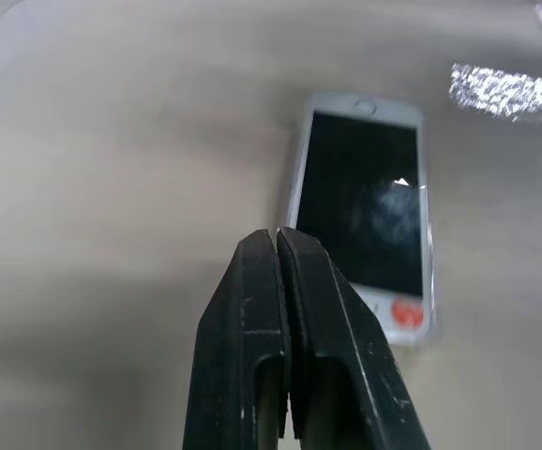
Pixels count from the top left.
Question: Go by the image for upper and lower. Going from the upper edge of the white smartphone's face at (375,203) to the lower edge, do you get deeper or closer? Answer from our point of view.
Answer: Closer

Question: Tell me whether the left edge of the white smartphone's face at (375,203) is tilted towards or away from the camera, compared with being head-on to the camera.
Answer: Towards the camera

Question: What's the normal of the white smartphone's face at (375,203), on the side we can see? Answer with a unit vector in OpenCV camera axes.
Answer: x=0.10, y=-0.51, z=-0.86

